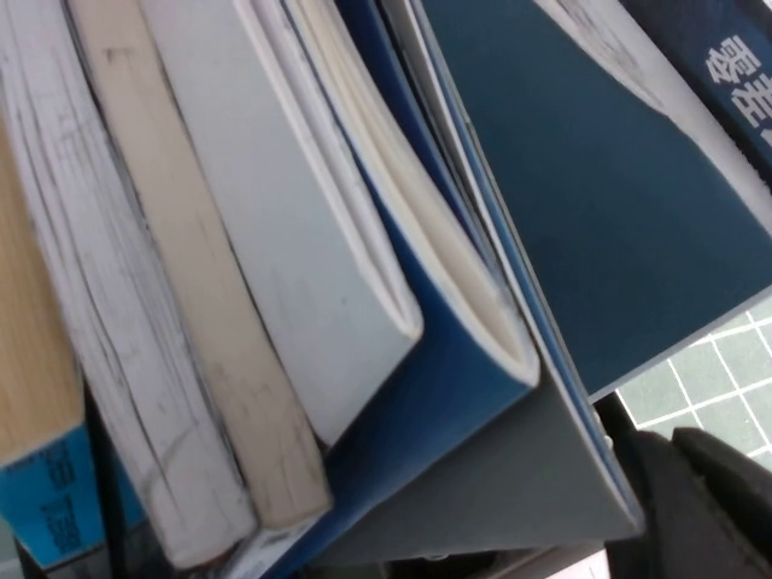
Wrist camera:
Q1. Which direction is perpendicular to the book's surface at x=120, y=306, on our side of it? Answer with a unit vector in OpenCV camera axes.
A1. (0.32, -0.48, -0.81)

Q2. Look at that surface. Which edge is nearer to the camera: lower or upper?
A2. The lower edge

